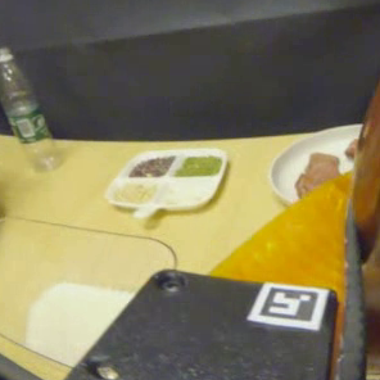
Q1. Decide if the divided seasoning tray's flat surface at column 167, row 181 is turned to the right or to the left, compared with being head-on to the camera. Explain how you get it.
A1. Normal (right, down, forward): (-0.29, -0.78, -0.55)
Result: Left

